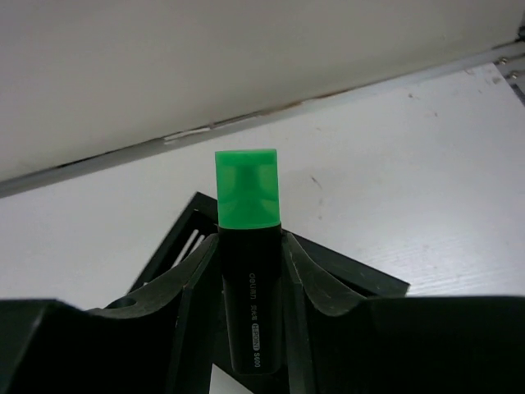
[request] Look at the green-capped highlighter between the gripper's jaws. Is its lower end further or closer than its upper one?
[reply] Further.
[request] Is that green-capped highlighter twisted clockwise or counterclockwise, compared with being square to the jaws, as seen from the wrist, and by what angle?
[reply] CCW by 2 degrees.
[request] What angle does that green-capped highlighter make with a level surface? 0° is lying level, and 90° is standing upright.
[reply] 38 degrees.
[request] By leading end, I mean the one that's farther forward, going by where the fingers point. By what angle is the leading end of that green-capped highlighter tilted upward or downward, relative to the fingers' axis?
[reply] Up by 48 degrees.
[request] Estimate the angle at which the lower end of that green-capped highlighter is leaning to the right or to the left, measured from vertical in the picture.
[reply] Right by 3 degrees.
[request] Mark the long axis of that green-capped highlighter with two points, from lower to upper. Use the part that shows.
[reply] (257, 374) and (246, 150)
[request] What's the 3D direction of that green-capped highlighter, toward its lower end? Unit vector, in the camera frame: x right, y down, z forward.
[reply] x=0.04, y=0.99, z=0.14
